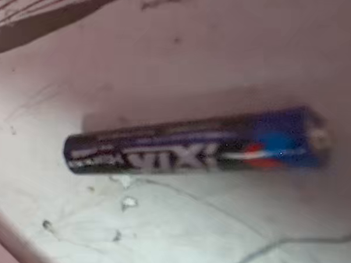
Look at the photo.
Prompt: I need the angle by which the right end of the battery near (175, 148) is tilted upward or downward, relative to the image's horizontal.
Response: upward by 4°

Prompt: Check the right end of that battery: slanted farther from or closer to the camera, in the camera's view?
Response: closer to the camera

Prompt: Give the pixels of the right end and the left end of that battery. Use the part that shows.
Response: (328, 138) and (63, 156)

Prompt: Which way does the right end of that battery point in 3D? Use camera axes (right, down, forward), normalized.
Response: (0.91, -0.15, -0.38)

